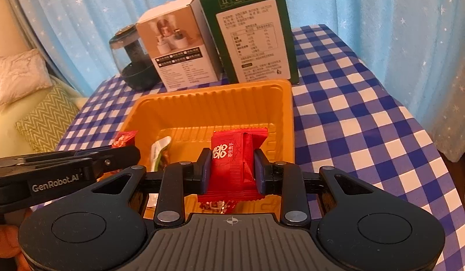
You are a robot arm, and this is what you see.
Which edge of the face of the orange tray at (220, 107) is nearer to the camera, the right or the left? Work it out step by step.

Normal (right, down, forward): x=-0.22, y=0.64, z=-0.74
Result: Right

